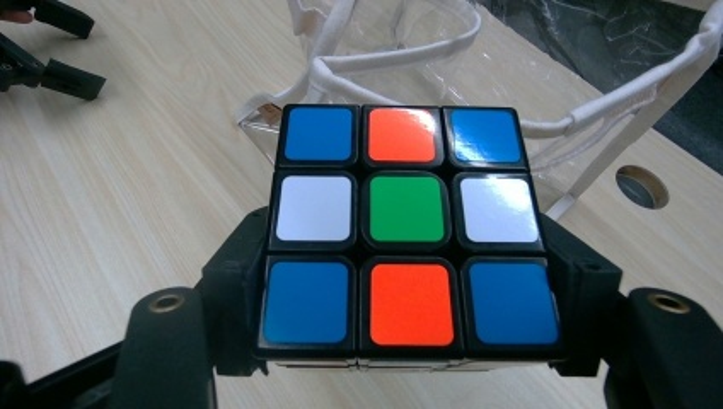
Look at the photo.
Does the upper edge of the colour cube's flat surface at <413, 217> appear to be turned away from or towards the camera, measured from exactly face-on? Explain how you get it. Normal (right, down, forward): [0.01, -0.48, -0.88]
Result: Away
